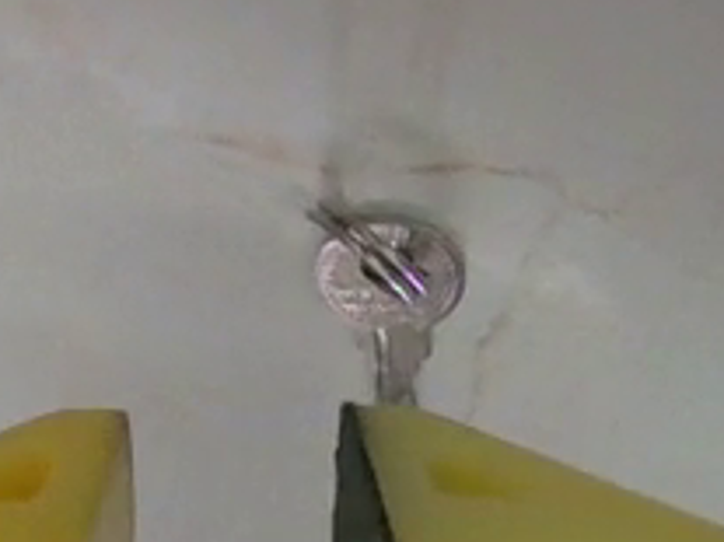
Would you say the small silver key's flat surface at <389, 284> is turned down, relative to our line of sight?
yes
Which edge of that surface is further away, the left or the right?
the left edge
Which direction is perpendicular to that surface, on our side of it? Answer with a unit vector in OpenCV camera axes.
[-0.16, 0.51, -0.84]
